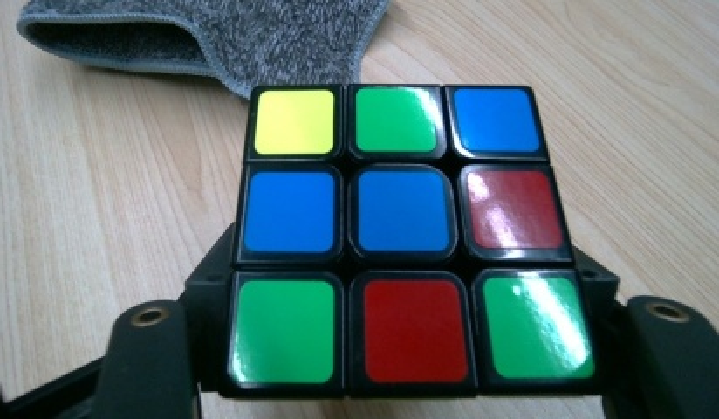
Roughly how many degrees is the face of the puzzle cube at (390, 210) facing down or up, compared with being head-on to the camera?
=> Up by 24 deg
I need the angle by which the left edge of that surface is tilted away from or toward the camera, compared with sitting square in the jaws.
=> Away from the camera by 1 deg
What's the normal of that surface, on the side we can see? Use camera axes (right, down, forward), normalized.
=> (0.03, -0.41, -0.91)
